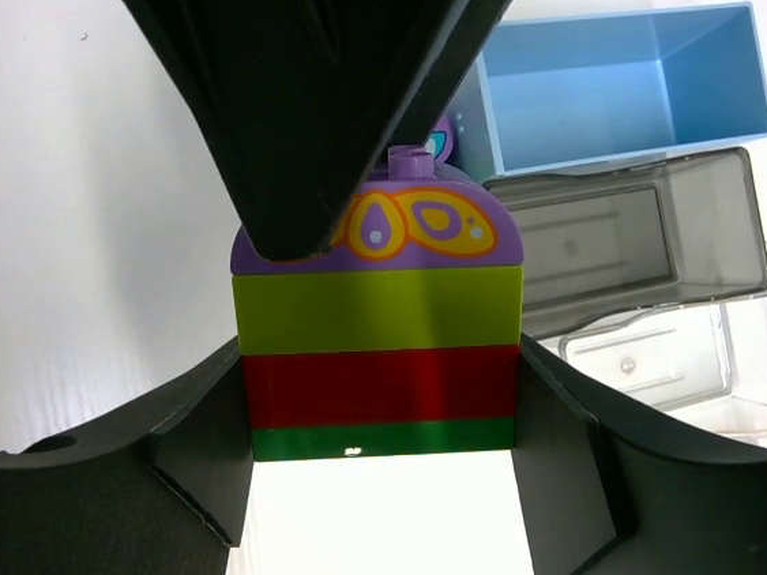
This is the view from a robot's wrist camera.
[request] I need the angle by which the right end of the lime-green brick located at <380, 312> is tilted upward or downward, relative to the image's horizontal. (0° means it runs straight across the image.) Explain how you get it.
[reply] Ends: right <523, 301>; left <235, 323>
Result: Up by 4°.
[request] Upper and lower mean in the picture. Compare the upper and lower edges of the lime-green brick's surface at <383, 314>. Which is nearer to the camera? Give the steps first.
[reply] Normal (right, down, forward): x=0.05, y=0.35, z=-0.94
Result: Upper.
